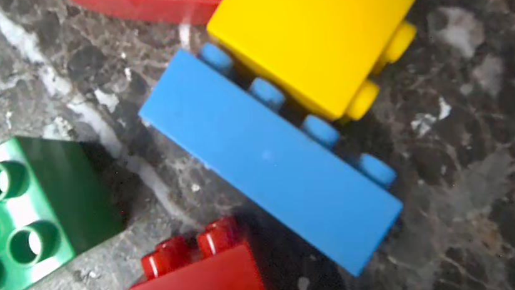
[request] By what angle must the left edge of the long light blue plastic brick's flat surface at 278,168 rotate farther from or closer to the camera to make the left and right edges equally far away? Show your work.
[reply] Normal (right, down, forward): (0.00, -0.01, -1.00)
Result: turn it farther from the camera by 3 degrees
